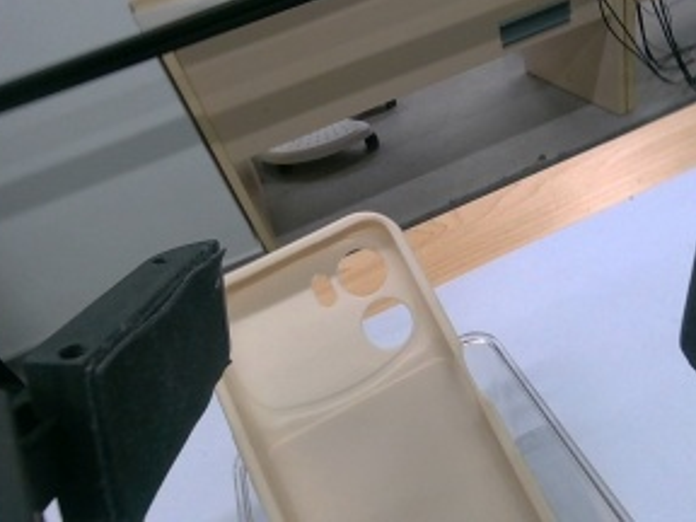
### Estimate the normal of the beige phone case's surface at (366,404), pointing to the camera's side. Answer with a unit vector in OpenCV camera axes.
(-0.10, -0.26, -0.96)

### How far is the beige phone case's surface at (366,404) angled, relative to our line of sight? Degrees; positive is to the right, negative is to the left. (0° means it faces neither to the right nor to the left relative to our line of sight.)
-4

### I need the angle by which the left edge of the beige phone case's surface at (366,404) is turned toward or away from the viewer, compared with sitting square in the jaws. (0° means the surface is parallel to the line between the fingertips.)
1 degree away from the viewer

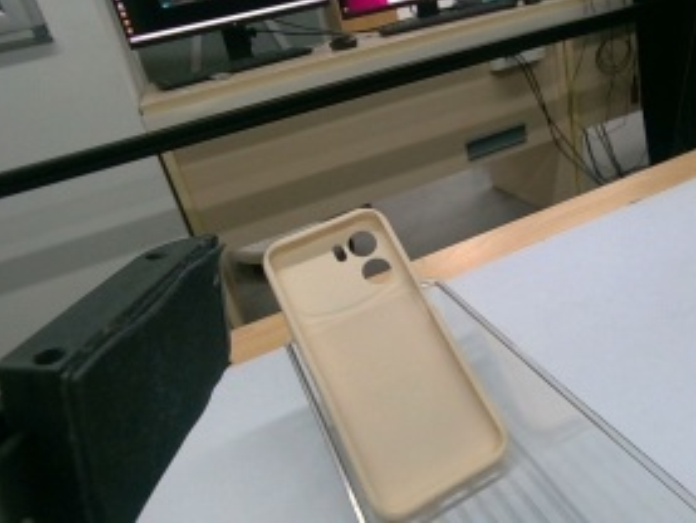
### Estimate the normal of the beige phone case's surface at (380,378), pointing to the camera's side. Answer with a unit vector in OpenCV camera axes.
(-0.03, -0.46, -0.89)

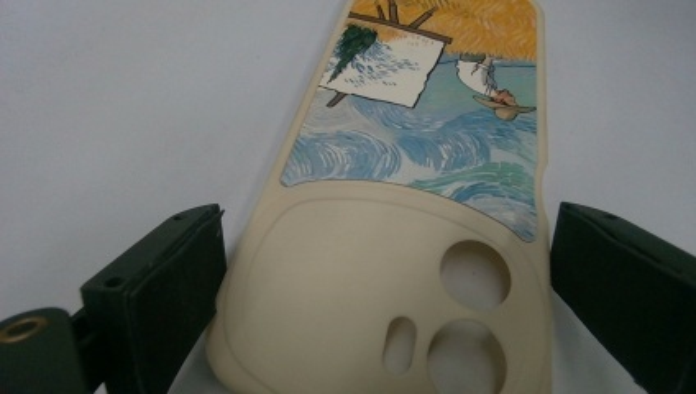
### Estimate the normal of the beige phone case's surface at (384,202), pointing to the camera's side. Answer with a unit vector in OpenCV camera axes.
(0.01, -0.47, -0.88)

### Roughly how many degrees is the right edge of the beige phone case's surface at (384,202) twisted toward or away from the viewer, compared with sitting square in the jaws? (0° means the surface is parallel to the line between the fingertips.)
1 degree away from the viewer

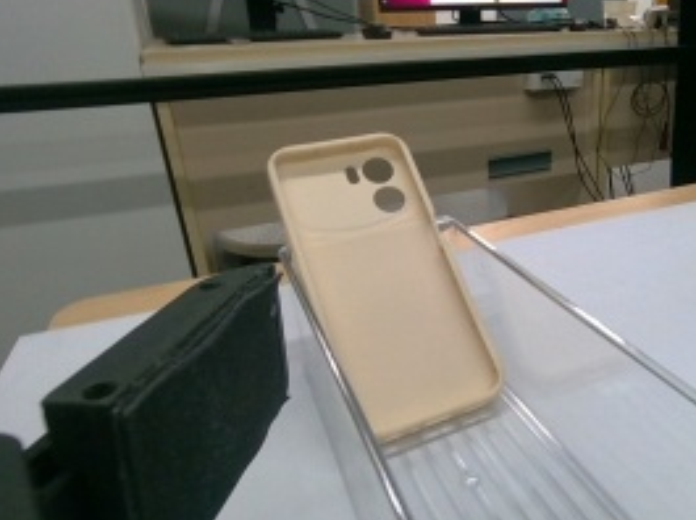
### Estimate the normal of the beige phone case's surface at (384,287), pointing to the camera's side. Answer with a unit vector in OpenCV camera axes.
(0.04, -0.49, -0.87)

